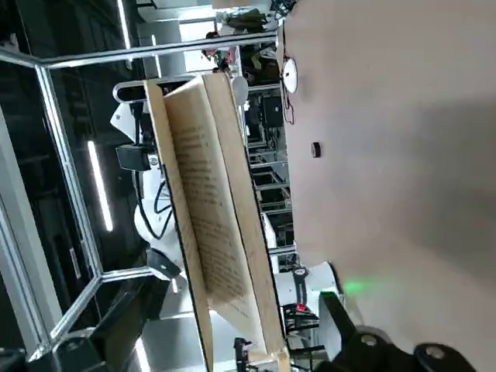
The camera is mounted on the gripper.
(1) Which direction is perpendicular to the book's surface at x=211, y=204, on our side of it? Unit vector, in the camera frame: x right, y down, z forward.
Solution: [-0.78, 0.24, -0.58]
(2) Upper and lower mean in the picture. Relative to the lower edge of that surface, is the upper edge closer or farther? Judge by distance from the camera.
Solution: Closer.
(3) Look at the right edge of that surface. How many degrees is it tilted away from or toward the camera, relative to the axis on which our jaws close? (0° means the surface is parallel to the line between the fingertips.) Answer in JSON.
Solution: {"direction": "toward", "degrees": 51}
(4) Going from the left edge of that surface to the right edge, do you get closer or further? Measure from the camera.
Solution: Closer.
